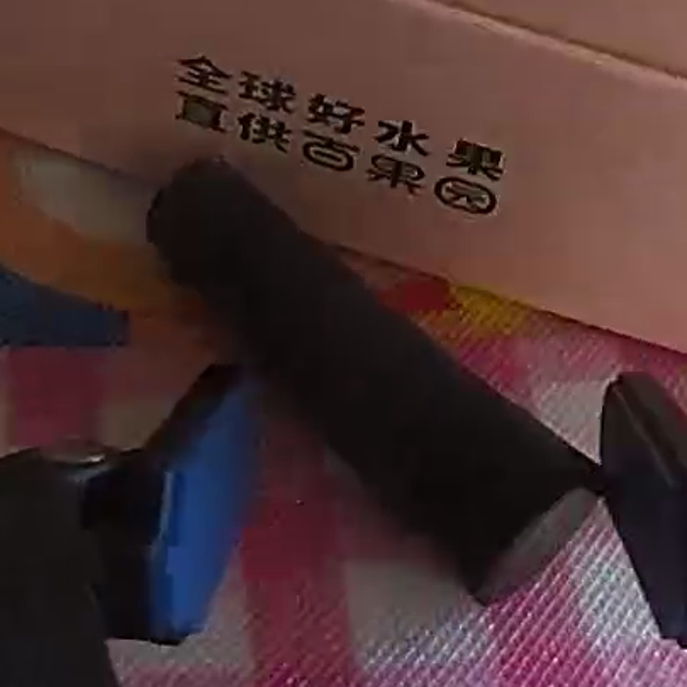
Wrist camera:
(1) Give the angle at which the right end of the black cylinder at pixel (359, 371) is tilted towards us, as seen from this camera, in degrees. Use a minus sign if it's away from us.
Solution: 32
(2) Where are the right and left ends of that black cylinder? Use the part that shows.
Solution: (553, 556) and (170, 180)
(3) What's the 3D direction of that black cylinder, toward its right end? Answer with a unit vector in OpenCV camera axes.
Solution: [0.61, 0.60, -0.52]
